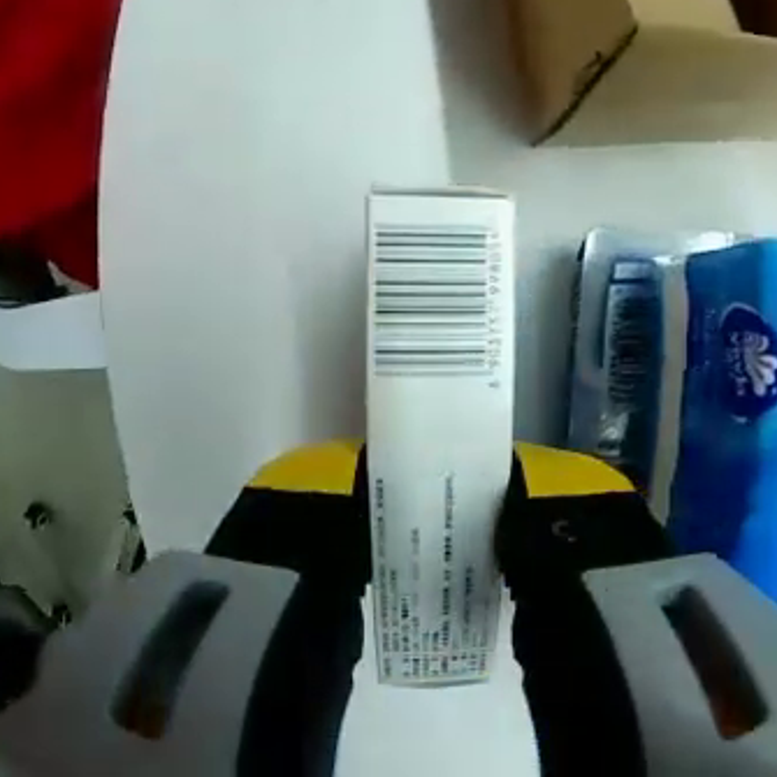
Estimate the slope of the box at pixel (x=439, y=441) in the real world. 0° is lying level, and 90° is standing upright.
1°

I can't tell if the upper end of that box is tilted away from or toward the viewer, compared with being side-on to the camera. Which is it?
toward the viewer

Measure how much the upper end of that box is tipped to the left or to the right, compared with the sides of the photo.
to the right by 1°

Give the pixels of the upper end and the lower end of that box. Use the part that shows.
(x=442, y=188) and (x=432, y=686)

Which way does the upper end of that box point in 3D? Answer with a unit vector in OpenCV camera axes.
x=0.01, y=-0.98, z=-0.20

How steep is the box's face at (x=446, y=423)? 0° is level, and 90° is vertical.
1°

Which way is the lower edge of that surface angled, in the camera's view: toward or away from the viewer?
away from the viewer

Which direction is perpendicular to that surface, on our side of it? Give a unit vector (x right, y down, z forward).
x=-0.03, y=0.20, z=-0.98

